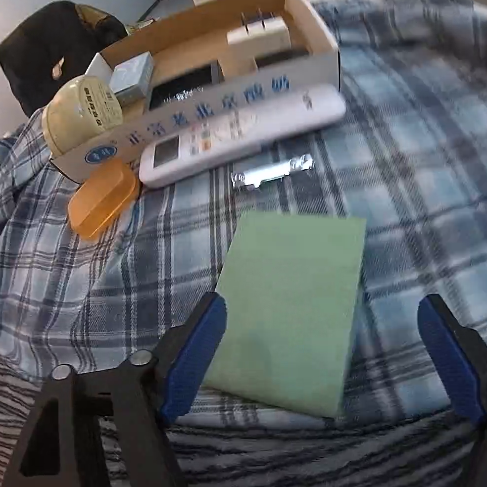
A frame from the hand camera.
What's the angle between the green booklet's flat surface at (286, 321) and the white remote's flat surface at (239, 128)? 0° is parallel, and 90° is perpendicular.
7 deg

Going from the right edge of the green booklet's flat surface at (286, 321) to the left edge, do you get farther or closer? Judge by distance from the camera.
farther

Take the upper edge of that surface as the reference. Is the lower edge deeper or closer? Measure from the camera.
closer

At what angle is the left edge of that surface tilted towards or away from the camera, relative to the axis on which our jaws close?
8 deg away

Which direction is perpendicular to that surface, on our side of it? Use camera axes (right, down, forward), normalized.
(-0.33, -0.48, -0.81)

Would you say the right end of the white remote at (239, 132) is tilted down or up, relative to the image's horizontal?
up

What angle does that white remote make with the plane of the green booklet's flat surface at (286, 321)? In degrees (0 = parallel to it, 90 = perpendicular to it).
1 deg

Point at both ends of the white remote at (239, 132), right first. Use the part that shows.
(343, 98) and (138, 174)

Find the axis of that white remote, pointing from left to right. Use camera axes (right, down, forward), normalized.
(0.92, -0.33, -0.20)

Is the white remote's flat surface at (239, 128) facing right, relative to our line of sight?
no

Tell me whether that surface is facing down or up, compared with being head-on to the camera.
up

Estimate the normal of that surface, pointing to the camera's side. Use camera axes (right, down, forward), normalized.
(-0.31, -0.39, -0.87)

